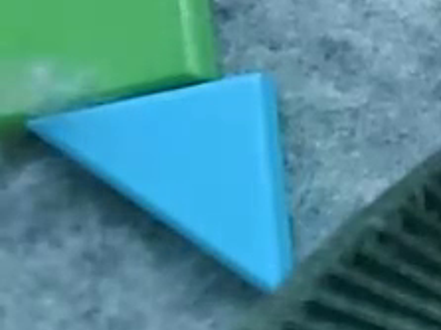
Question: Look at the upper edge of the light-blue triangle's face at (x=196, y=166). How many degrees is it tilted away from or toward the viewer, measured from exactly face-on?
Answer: 3 deg away.

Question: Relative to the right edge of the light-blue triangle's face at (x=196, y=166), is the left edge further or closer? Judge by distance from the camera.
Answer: Further.

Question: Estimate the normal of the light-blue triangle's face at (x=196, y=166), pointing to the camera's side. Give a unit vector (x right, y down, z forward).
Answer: (-0.35, -0.04, -0.94)

